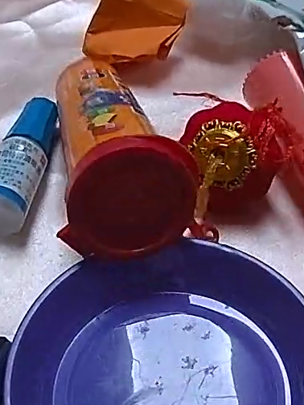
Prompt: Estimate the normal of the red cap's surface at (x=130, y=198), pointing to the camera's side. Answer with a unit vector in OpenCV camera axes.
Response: x=0.10, y=0.39, z=-0.92

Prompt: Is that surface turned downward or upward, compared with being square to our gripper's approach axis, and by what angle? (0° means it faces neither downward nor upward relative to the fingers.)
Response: Down by 9°.

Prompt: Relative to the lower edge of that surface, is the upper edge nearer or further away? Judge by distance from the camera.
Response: Nearer.

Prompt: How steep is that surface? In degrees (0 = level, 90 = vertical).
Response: 59°.

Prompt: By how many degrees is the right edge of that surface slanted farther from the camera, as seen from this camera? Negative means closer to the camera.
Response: 4

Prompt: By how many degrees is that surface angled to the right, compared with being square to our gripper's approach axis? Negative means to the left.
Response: 7

